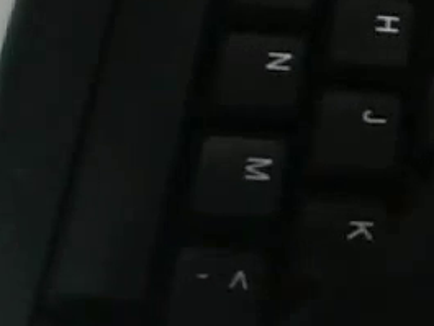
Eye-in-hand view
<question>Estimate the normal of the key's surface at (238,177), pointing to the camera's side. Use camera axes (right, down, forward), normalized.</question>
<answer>[-0.24, -0.15, -0.96]</answer>
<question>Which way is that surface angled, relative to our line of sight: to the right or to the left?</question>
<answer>Left.</answer>
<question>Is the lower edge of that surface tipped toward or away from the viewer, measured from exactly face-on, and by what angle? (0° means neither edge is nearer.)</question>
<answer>8° toward.</answer>
